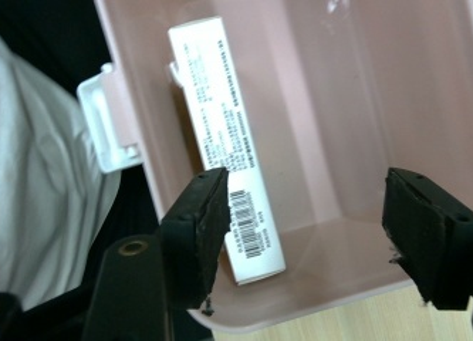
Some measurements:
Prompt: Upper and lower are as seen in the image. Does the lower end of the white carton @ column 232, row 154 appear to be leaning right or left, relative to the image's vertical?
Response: Right.

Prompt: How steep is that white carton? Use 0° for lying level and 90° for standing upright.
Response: 1 degree.

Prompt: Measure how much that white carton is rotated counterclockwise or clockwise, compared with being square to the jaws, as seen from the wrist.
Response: 17 degrees counterclockwise.

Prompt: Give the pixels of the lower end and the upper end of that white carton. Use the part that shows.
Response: column 269, row 276 and column 192, row 21

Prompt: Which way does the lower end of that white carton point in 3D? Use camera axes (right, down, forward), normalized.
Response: x=0.29, y=0.96, z=0.01

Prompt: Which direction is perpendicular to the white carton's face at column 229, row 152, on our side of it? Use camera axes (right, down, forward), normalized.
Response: x=-0.09, y=0.04, z=-1.00

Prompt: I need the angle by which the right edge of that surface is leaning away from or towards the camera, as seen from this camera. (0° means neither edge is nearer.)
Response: 6 degrees towards the camera.

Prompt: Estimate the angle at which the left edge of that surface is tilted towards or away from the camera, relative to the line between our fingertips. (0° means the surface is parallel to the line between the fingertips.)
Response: 3 degrees towards the camera.

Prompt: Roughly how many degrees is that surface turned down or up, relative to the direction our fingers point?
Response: 15 degrees up.

